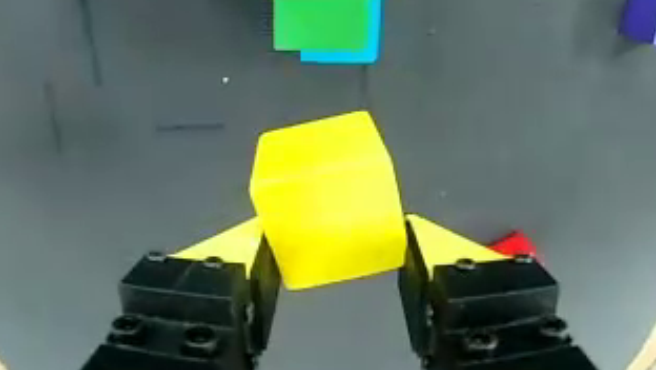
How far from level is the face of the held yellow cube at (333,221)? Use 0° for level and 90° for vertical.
3 degrees

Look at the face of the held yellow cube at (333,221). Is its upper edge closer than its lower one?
Yes

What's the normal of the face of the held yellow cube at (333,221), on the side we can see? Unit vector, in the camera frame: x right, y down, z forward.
[0.07, 0.49, -0.87]

